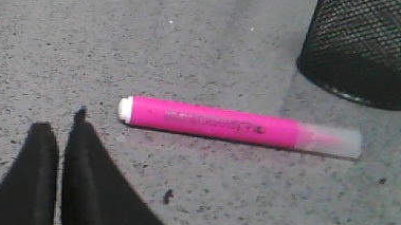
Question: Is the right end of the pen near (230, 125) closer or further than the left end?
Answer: further

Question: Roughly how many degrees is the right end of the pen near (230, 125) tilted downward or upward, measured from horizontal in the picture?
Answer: 9° downward

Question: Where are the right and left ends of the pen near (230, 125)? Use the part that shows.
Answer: (360, 146) and (118, 107)

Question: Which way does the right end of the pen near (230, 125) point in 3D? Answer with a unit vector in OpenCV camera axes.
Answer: [0.95, 0.13, 0.27]

